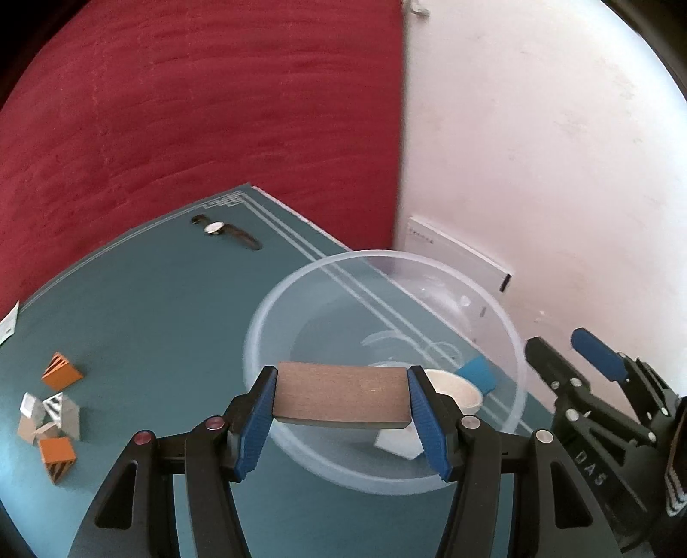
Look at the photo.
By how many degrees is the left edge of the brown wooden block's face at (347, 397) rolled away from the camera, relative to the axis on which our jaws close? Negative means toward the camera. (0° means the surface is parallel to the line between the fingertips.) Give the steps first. Normal (right, down, forward): x=0.02, y=-0.64, z=-0.77
Line between the fingertips: x=1.00, y=0.01, z=0.01
Result: 0
